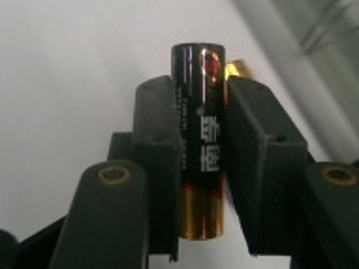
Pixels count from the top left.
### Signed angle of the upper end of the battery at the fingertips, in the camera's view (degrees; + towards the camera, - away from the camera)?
1

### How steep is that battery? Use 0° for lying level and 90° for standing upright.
9 deg

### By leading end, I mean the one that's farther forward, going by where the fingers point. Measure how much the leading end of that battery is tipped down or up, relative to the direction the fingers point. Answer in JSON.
{"direction": "up", "degrees": 66}

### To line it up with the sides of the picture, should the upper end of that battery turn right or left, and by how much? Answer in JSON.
{"turn": "right", "degrees": 3}

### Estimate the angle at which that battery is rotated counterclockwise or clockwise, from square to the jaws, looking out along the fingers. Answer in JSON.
{"direction": "counterclockwise", "degrees": 3}

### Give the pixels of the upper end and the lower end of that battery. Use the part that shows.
column 196, row 43 and column 205, row 239

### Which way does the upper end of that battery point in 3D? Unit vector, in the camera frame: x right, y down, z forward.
[-0.04, -1.00, 0.00]

